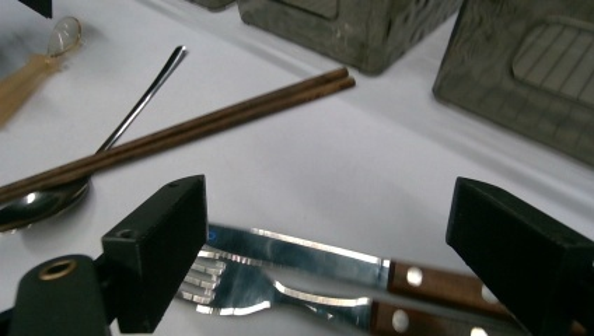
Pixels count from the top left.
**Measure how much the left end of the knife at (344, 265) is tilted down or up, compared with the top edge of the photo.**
up by 13 degrees

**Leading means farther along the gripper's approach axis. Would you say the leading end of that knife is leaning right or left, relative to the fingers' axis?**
left

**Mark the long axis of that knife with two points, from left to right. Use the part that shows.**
(206, 233) and (512, 303)

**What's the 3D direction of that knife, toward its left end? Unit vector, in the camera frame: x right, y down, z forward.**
x=-0.95, y=-0.14, z=0.29

